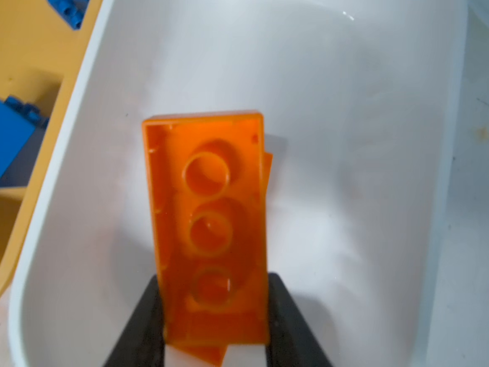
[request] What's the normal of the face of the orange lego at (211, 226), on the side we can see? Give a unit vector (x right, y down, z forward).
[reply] x=0.08, y=0.26, z=-0.96
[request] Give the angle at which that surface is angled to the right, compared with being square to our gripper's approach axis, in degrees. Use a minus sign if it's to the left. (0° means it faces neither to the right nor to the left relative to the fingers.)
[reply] -3
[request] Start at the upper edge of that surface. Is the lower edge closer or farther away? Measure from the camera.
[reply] farther away
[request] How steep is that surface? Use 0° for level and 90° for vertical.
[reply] 14°
